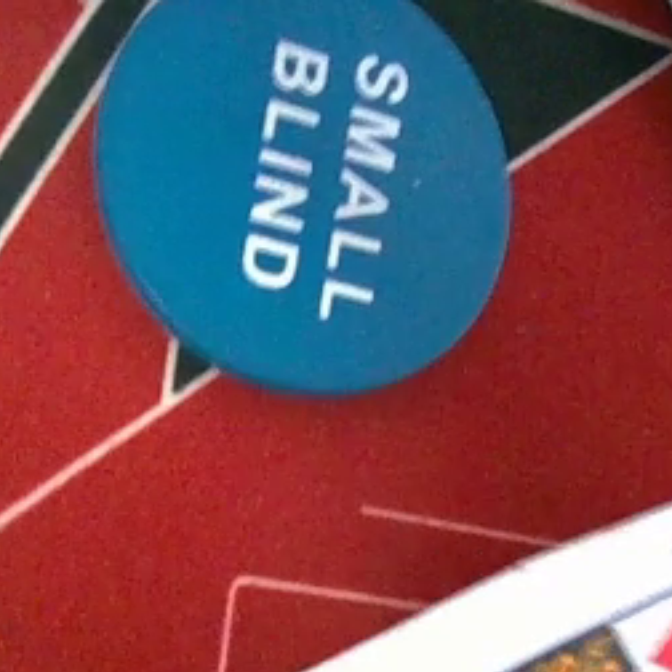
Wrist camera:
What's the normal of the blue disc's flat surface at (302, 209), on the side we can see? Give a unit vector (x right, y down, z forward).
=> [0.32, -0.22, -0.92]
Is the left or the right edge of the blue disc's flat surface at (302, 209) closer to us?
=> Left
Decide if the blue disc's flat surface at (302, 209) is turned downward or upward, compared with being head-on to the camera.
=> Up
